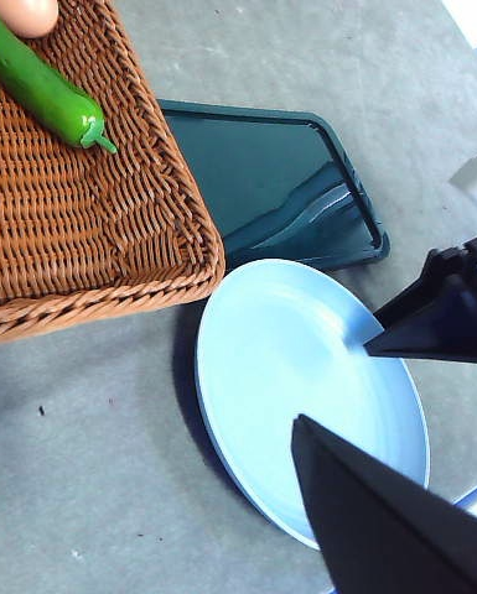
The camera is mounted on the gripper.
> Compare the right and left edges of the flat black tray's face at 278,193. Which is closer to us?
The left edge.
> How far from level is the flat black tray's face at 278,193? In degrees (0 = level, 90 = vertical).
0°.
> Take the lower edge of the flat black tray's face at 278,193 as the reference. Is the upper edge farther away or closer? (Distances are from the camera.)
Farther away.
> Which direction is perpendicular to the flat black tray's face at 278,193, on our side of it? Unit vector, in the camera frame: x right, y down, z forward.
(0.61, -0.42, -0.67)
